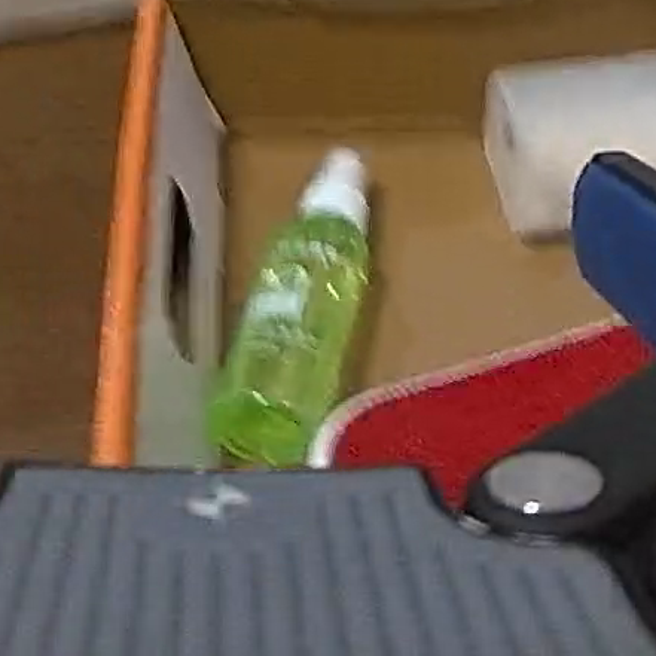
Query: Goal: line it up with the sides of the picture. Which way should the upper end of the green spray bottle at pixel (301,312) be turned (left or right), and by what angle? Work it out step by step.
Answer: Ends: upper (352,150); lower (247,472)
Result: turn it 18 degrees left
